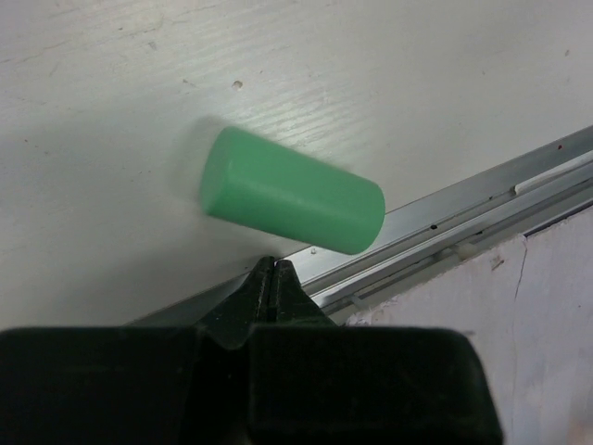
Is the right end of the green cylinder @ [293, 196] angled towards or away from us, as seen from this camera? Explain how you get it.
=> Ends: right [380, 227]; left [205, 166]
Axis, left to right (right, down, forward): x=0.88, y=0.28, z=0.39
Result: Away from us.
